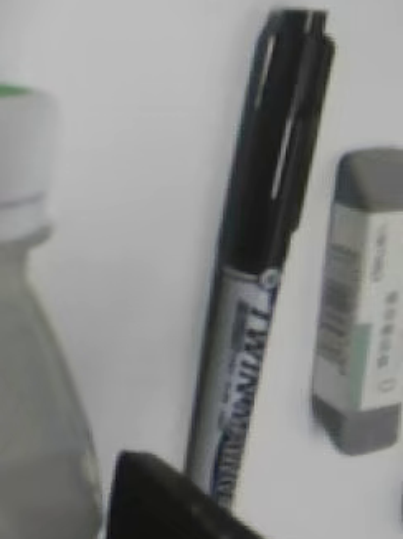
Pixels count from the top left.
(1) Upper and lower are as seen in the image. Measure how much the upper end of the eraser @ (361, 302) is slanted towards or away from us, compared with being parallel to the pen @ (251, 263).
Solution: 6 degrees towards us.
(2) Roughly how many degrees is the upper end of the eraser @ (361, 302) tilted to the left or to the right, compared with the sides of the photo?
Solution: 4 degrees to the right.
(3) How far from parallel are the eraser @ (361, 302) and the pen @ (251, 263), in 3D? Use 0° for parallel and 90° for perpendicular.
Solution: 10 degrees.
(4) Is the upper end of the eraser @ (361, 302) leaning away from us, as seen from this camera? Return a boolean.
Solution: False
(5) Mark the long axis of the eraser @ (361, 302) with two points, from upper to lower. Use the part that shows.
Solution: (371, 149) and (351, 454)
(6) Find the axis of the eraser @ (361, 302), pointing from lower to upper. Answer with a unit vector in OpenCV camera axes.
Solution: (-0.01, -0.94, -0.34)
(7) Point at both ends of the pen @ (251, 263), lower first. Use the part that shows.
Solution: (206, 501) and (300, 10)
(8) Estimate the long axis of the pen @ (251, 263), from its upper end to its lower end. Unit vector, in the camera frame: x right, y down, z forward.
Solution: (-0.15, 0.95, 0.26)
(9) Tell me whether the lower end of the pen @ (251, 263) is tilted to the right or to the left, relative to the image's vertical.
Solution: To the left.
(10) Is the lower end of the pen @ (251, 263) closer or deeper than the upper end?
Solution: Deeper.
